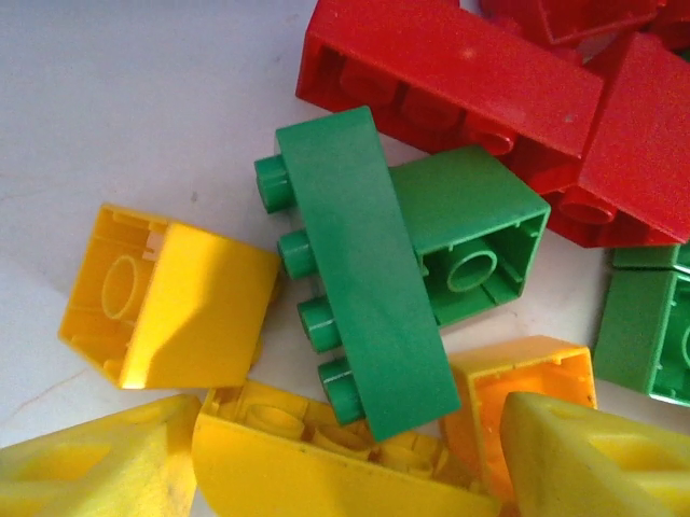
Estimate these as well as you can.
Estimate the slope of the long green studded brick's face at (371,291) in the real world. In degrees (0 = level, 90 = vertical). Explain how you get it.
Normal (right, down, forward): (0.19, 0.01, -0.98)
Up: (0.18, -0.02, -0.98)
Result: 2 deg
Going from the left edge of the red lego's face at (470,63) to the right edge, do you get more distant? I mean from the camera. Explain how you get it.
Normal (right, down, forward): (0.17, -0.01, -0.99)
Result: yes
